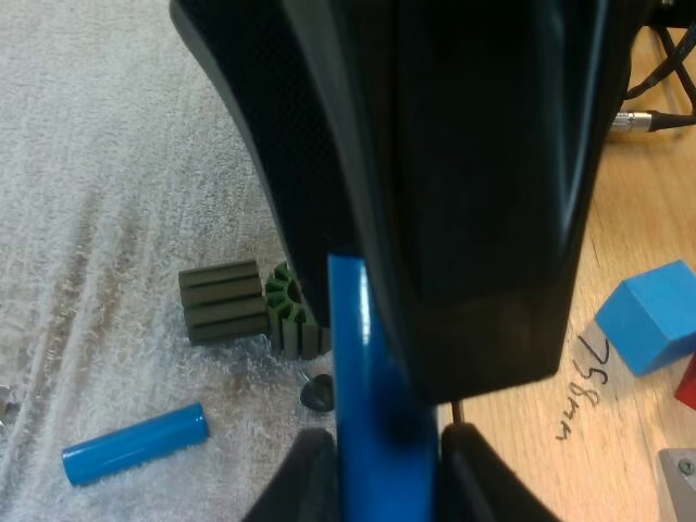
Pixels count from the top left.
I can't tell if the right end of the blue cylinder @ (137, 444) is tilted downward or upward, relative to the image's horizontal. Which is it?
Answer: upward
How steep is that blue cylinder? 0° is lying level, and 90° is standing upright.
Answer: 1 degree
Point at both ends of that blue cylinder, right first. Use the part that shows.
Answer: (205, 419) and (65, 471)
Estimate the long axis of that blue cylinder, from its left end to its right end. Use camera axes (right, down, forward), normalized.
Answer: [0.92, -0.29, 0.26]
